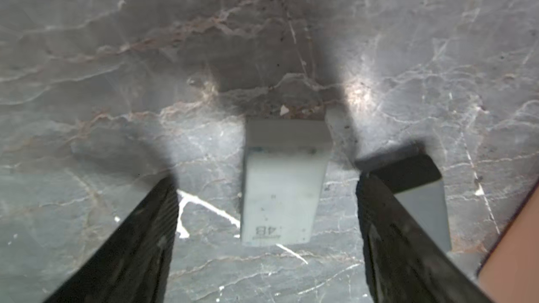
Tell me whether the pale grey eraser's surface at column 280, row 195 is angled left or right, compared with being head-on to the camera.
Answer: right
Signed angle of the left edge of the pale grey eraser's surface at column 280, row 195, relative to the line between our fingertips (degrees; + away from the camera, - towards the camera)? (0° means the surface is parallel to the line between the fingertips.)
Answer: -4
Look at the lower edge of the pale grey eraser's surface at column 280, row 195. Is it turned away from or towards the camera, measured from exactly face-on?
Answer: away from the camera
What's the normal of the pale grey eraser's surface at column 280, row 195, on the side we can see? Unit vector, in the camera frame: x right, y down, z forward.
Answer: x=0.07, y=0.73, z=-0.68
